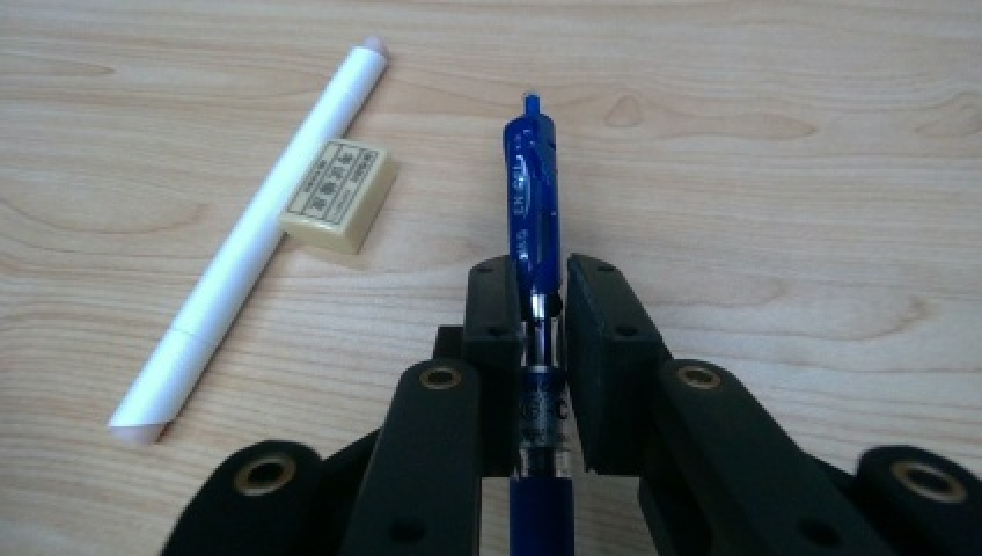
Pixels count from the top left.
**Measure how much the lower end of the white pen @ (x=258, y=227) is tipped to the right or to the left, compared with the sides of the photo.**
left by 32 deg

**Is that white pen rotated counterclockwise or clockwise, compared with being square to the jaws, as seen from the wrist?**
CW

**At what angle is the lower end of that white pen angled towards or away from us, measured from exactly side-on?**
towards by 22 deg

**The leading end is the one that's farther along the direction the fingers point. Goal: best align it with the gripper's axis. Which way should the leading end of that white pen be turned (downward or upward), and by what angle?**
turn it down by 46 deg

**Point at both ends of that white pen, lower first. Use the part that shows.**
(x=127, y=441) and (x=376, y=38)

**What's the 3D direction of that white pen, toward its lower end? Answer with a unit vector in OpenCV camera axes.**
[-0.31, 0.86, -0.41]

